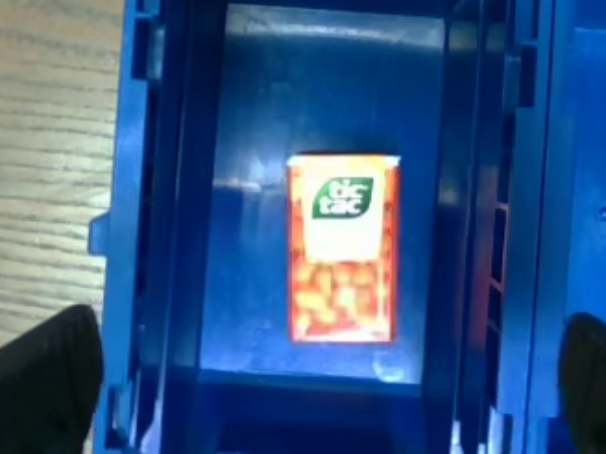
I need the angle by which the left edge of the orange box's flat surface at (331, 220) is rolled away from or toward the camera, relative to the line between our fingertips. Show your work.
Normal (right, down, forward): [-0.03, -0.10, -1.00]
Line between the fingertips: [1.00, 0.03, -0.09]
Result: 3 degrees toward the camera

